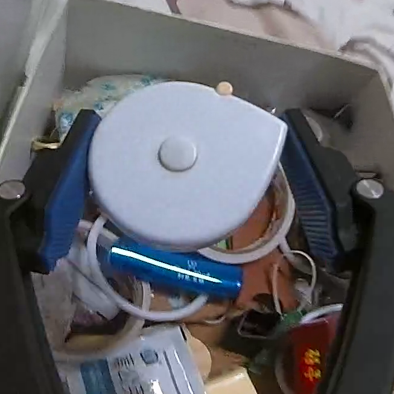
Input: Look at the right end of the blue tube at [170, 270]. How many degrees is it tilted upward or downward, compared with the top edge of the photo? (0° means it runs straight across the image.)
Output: 15° down
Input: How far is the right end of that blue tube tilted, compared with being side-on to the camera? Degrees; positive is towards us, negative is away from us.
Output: -15
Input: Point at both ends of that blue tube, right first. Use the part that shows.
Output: [241, 285] and [100, 248]
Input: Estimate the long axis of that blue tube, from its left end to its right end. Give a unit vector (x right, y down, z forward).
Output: (0.92, 0.29, 0.25)
